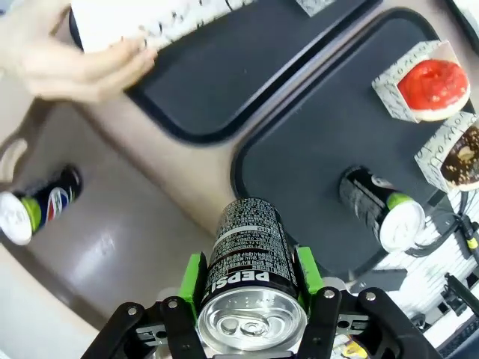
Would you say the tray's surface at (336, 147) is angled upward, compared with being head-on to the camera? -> no
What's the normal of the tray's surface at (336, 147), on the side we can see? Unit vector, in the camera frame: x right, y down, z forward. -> [0.04, 0.31, -0.95]
